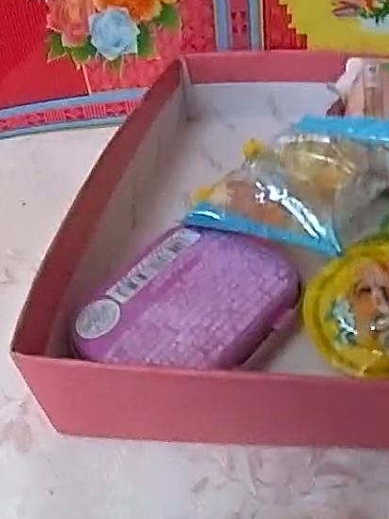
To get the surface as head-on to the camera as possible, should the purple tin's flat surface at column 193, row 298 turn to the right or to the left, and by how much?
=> turn it 13 deg right
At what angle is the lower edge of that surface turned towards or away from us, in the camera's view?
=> 43 deg towards
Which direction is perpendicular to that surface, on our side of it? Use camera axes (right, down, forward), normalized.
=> (-0.16, -0.72, -0.68)
